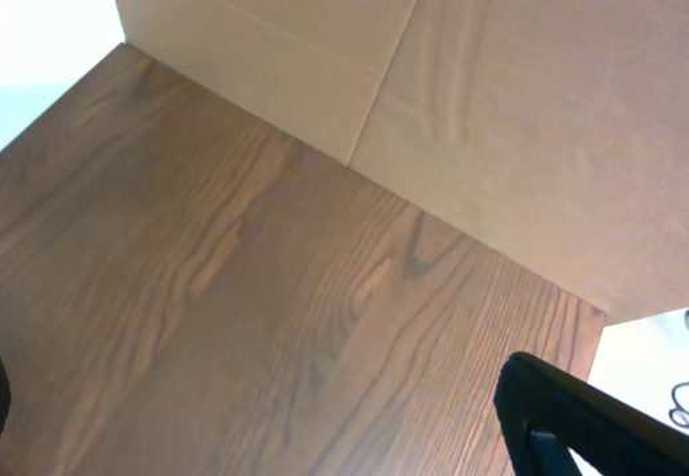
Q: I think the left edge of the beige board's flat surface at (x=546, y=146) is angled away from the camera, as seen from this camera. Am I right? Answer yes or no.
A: yes
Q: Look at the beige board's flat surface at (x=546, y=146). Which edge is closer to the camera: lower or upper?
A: upper
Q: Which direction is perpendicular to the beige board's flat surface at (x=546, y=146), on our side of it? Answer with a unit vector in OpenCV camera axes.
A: x=-0.47, y=0.76, z=-0.44
